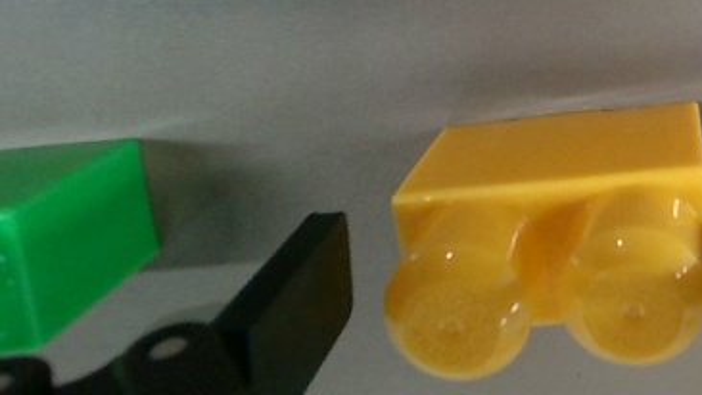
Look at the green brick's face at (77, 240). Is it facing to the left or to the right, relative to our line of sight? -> To the right.
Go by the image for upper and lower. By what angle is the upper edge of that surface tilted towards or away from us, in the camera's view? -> Away from us by 3°.
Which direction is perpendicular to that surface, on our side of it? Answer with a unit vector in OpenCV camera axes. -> [0.91, -0.08, -0.41]
